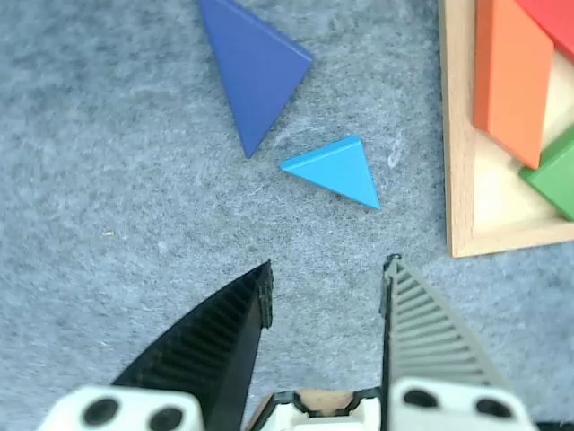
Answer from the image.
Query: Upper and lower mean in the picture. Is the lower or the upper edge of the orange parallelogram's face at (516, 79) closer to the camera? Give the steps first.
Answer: Normal (right, down, forward): [-0.01, 0.57, -0.82]
Result: Upper.
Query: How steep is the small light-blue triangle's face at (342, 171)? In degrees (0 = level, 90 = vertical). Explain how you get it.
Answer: Normal (right, down, forward): [0.00, 0.53, -0.85]
Up: [0.00, 0.56, -0.83]
Result: 2 degrees.
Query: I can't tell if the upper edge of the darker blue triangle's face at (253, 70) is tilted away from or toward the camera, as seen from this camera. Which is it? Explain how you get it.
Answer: Normal (right, down, forward): [0.01, 0.57, -0.82]
Result: Toward.
